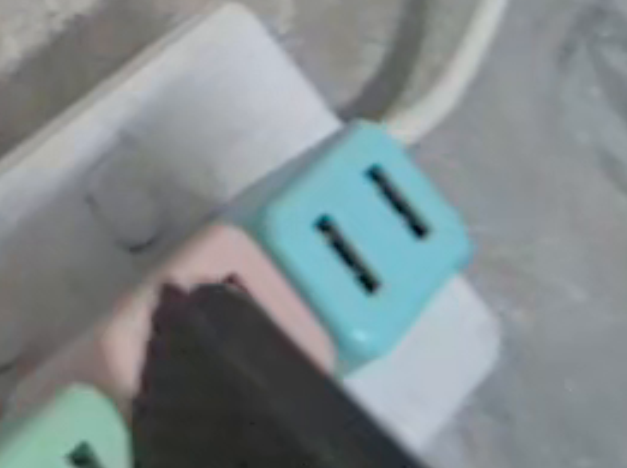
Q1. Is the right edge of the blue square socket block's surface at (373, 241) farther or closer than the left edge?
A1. farther

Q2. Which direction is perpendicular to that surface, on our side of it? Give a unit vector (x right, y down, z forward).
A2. [0.63, -0.38, -0.68]

